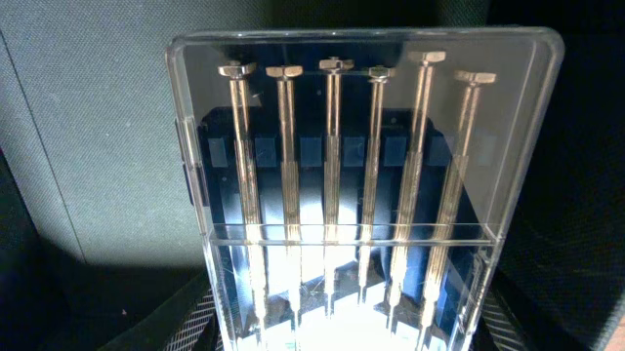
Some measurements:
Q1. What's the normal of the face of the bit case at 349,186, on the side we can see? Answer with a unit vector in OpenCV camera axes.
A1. x=-0.04, y=0.35, z=-0.94

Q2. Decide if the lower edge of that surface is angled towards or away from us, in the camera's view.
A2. Away

